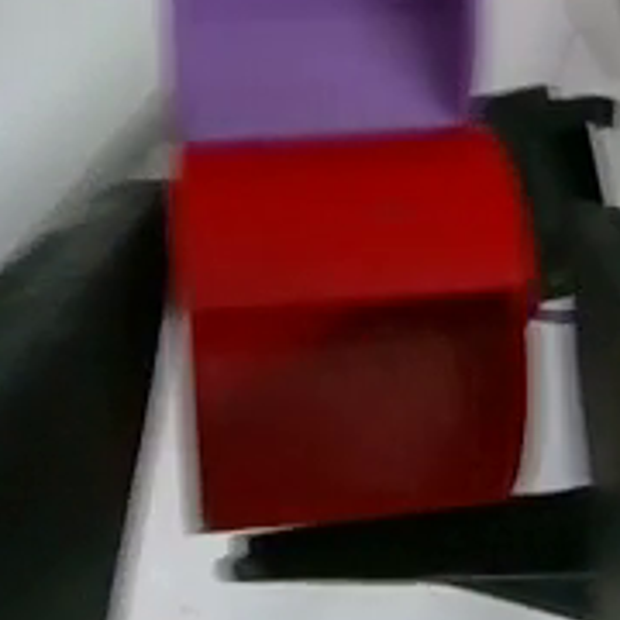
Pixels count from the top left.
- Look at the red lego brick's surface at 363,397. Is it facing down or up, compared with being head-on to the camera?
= Down.
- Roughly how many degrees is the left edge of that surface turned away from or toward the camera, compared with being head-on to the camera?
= Toward the camera by 8°.
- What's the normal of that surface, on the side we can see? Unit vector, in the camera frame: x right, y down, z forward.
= (0.07, 0.54, -0.84)
